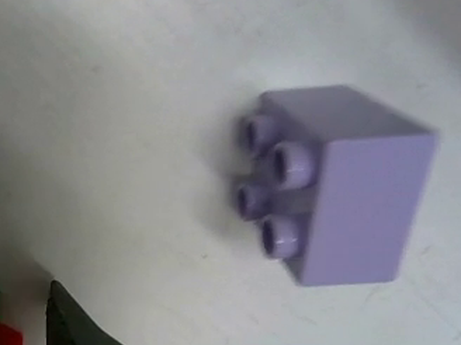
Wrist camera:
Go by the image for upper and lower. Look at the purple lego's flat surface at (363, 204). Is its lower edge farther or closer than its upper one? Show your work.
Normal (right, down, forward): (0.31, 0.39, -0.87)
Result: Farther
